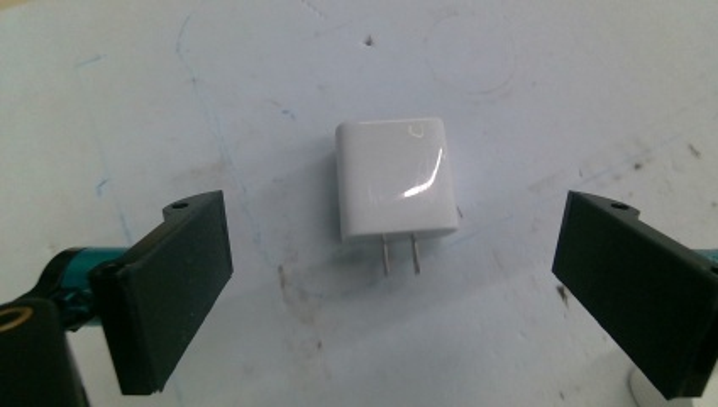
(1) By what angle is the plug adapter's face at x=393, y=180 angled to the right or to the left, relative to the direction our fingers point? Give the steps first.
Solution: Normal (right, down, forward): (0.03, -0.22, -0.98)
Fingers: (0.00, -0.30, 0.95)
Result: 2 degrees to the right
